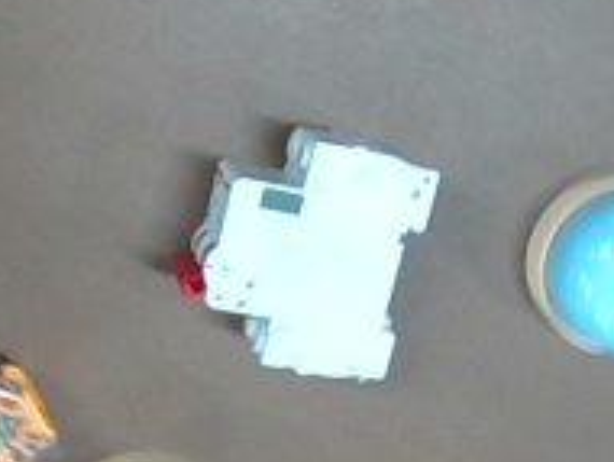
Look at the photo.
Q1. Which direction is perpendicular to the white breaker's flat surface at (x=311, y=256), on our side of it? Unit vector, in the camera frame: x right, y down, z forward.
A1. [0.20, 0.23, -0.95]

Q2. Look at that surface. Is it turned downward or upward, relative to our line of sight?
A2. down

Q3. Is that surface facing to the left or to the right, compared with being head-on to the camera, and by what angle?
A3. right by 12 deg

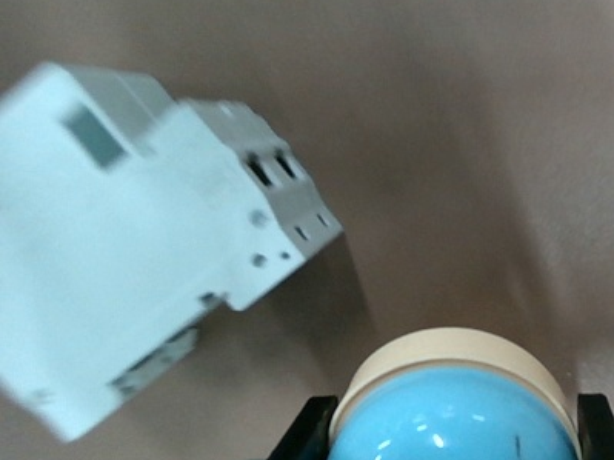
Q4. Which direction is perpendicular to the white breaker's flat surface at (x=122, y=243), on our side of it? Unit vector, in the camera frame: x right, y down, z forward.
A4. [-0.30, 0.18, -0.94]

